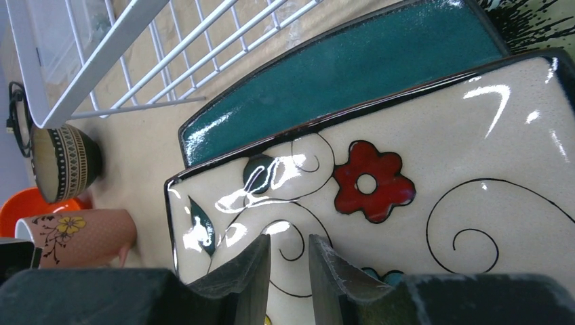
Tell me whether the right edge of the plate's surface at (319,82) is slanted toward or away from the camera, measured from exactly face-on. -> Toward
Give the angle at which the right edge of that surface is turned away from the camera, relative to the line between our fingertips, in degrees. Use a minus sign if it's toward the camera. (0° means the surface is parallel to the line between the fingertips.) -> -26
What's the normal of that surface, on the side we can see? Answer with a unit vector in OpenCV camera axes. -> [-0.44, 0.20, -0.88]
